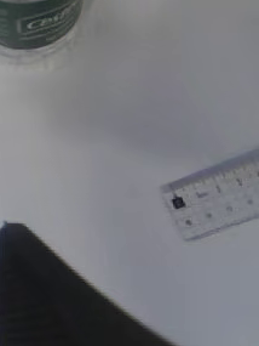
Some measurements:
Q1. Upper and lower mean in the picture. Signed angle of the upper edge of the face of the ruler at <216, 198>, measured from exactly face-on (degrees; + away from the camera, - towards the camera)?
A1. 10

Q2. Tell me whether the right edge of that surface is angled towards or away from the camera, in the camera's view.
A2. away

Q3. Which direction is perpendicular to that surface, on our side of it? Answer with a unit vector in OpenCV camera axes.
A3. x=0.09, y=-0.20, z=-0.98

